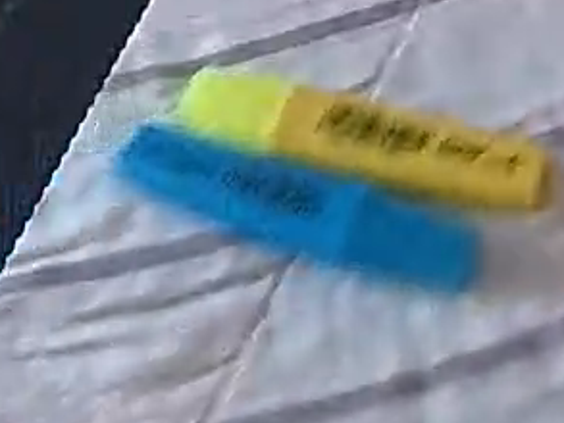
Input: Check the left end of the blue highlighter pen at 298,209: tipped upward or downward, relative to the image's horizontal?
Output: Up
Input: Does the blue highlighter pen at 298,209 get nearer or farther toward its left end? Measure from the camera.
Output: Farther
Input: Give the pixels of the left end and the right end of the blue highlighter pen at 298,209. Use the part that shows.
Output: 120,143 and 479,263
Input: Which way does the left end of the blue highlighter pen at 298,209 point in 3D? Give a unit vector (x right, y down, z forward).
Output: x=-0.86, y=-0.28, z=0.42
